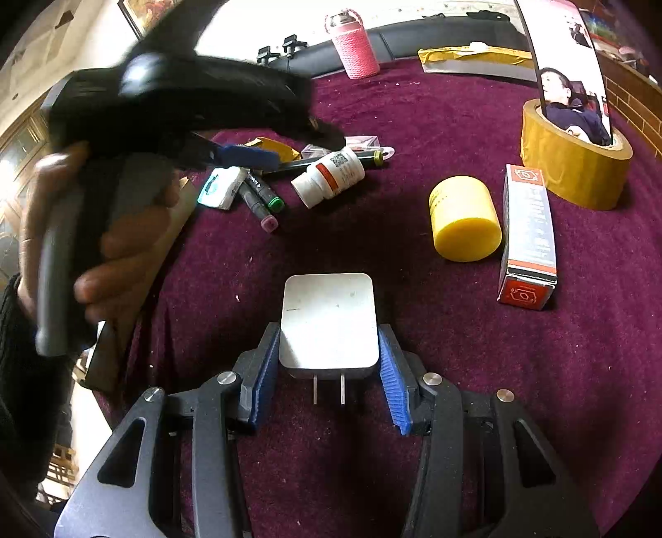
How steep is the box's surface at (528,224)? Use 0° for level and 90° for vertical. 1°
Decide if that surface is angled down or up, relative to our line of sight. up
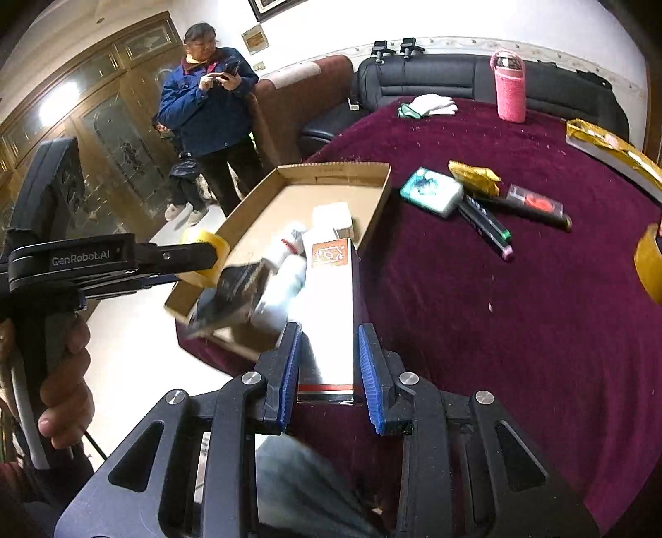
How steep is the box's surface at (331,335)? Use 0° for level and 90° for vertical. 4°
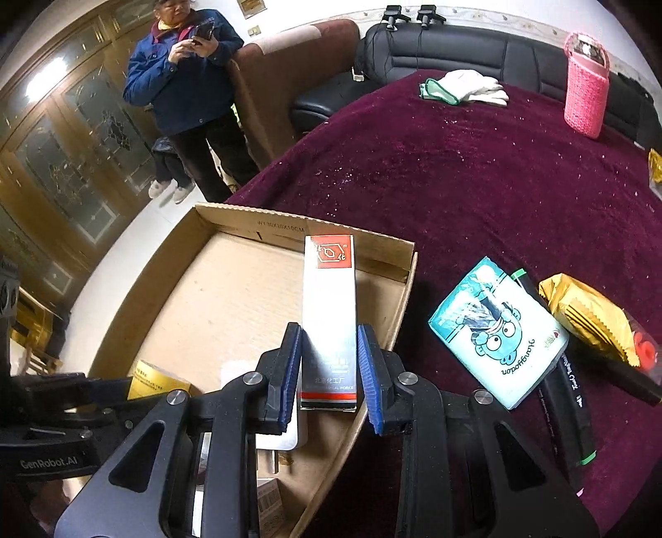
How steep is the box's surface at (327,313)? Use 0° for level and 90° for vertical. 10°
